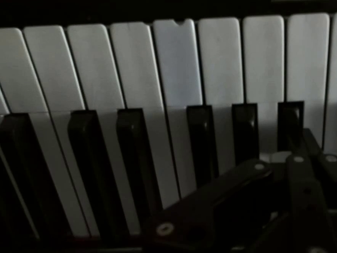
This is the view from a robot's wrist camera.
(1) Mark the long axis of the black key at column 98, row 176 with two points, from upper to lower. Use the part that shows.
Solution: column 77, row 111 and column 119, row 242
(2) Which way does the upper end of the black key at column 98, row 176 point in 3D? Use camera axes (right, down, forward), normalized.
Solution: (-0.17, -0.91, -0.38)
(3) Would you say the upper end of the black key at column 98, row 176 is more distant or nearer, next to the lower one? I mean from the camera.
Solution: Nearer
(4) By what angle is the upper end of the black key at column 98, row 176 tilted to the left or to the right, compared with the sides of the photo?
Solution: Left by 17 deg
